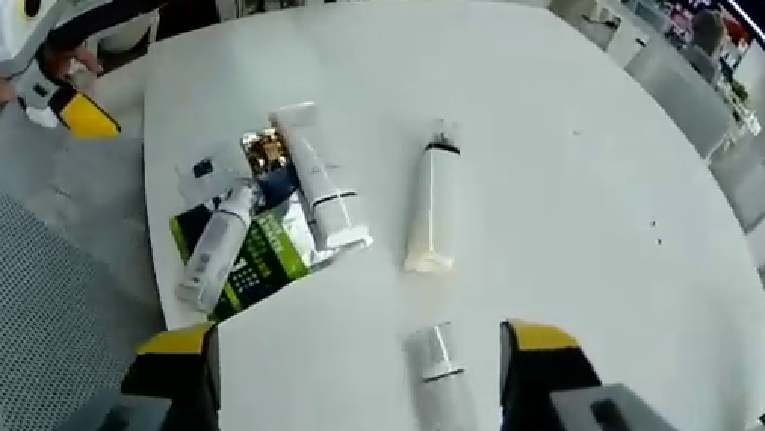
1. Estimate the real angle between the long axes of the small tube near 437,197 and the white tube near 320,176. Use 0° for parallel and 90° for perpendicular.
36 deg
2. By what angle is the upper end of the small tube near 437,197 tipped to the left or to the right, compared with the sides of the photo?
right by 7 deg
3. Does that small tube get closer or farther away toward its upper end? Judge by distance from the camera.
farther away
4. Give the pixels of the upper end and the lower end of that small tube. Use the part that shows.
444,121 and 426,273
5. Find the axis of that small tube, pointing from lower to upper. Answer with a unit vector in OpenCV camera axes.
x=0.20, y=-0.84, z=0.50
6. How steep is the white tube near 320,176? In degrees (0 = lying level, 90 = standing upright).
5 deg
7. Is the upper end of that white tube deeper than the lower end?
yes
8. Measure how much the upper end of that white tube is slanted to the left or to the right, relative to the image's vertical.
left by 23 deg
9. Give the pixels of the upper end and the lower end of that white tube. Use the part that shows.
291,105 and 350,247
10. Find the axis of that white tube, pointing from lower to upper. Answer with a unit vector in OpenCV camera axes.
x=-0.41, y=-0.78, z=0.48
